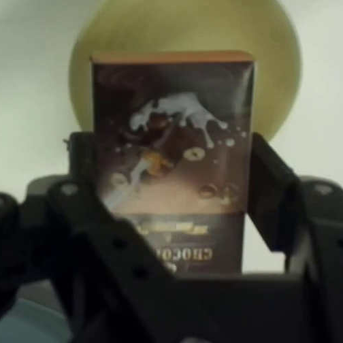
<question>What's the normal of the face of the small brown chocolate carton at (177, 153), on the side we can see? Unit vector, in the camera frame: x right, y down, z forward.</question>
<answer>x=0.17, y=0.34, z=-0.93</answer>
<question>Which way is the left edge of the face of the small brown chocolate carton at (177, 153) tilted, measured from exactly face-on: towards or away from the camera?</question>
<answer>Towards</answer>
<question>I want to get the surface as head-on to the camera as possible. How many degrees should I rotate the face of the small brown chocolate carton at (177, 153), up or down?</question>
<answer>Turn it up by 18 degrees</answer>
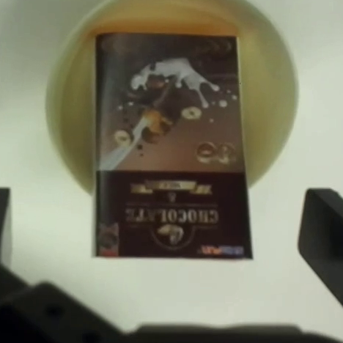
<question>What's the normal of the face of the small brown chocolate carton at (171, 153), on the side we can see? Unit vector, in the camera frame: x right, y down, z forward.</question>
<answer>x=0.12, y=-0.17, z=-0.98</answer>
